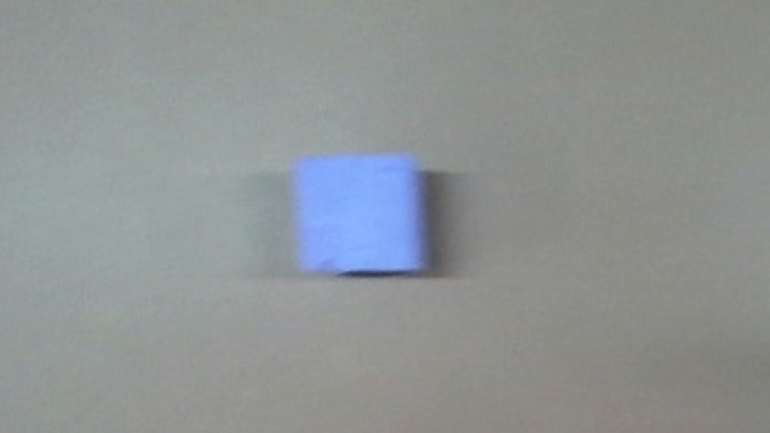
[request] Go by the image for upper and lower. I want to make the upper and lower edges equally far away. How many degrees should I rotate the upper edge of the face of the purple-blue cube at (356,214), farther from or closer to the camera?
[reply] Turn it closer to the camera by 5°
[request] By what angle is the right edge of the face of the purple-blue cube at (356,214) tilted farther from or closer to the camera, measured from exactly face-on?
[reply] Closer by 7°
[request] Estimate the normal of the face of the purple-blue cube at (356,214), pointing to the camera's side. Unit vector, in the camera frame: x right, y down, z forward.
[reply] (-0.09, -0.08, -0.99)
